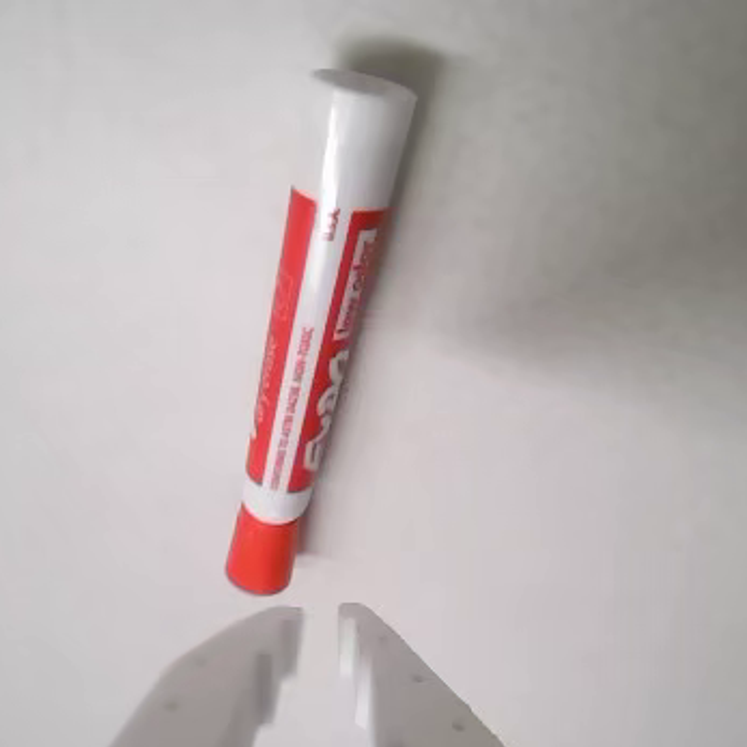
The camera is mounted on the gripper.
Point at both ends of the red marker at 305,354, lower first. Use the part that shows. 253,592 and 366,75
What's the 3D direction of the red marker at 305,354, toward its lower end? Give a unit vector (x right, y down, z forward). (-0.24, 0.85, 0.47)
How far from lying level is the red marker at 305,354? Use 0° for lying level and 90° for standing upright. 1 degree
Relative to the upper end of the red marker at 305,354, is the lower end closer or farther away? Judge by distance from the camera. Farther away
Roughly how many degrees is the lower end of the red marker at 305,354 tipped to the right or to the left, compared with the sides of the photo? 12 degrees left
